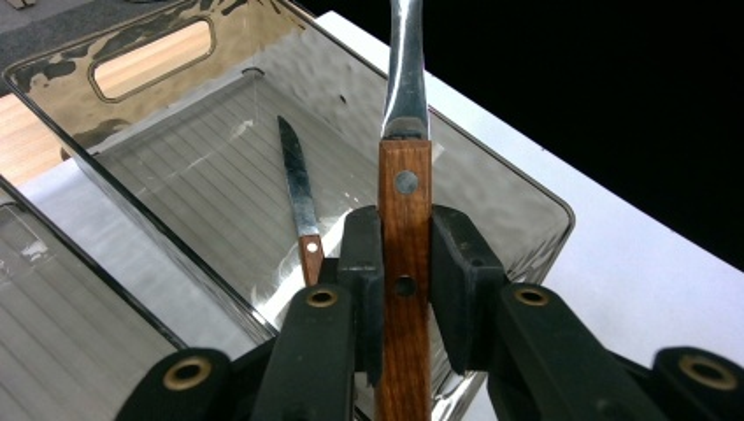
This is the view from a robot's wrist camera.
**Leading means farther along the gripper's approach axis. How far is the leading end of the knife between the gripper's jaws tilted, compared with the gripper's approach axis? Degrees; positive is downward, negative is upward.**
-74

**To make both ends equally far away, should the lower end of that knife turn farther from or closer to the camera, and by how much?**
turn it 3° closer to the camera

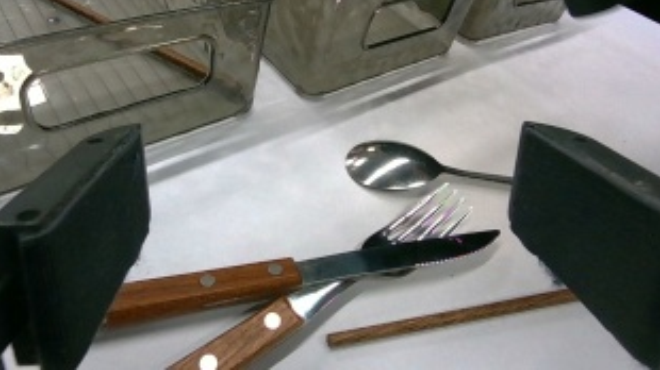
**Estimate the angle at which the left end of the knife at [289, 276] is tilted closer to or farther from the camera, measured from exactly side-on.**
20° closer to the camera

